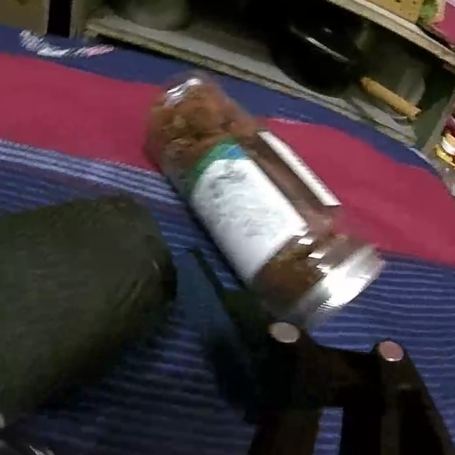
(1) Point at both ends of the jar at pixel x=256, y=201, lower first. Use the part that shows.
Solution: x=338, y=315 and x=164, y=93
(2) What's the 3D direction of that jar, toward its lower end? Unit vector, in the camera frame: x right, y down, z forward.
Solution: (0.55, 0.74, -0.38)
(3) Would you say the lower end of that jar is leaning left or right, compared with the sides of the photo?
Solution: right
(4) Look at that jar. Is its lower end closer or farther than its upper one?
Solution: closer
